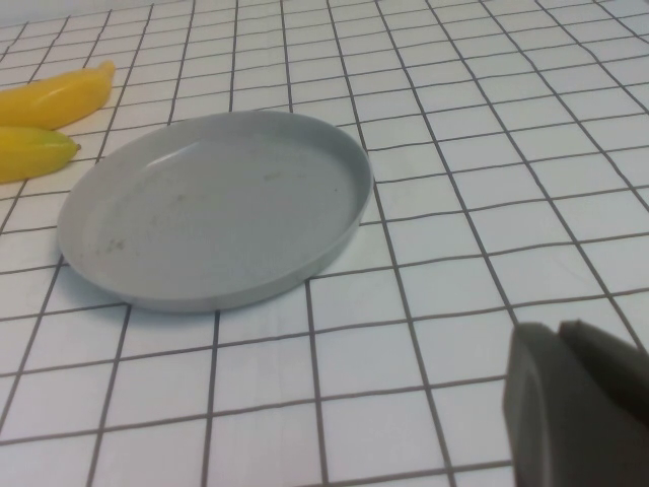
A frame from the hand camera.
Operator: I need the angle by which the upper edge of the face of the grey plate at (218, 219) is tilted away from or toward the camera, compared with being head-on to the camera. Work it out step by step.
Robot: Normal (right, down, forward): [-0.10, -0.76, -0.64]
Result: Away from the camera by 53°
